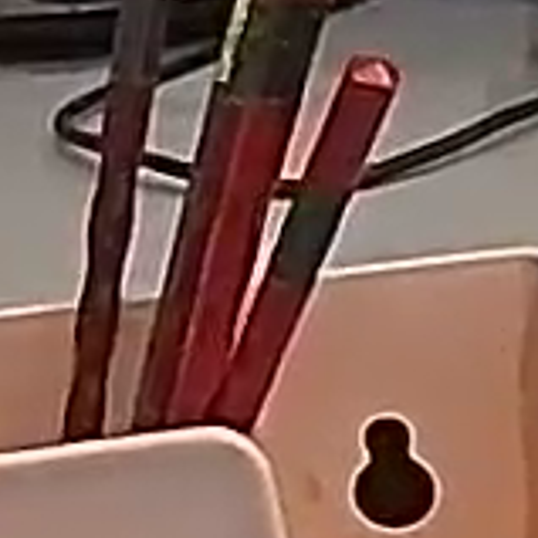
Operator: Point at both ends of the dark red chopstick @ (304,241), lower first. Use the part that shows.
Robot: (228,426) and (381,58)
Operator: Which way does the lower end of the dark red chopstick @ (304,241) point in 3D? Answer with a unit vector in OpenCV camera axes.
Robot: [-0.28, 0.70, 0.65]
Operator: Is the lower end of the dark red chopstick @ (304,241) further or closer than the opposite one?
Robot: further
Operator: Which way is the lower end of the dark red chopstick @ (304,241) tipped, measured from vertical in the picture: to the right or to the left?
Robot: left
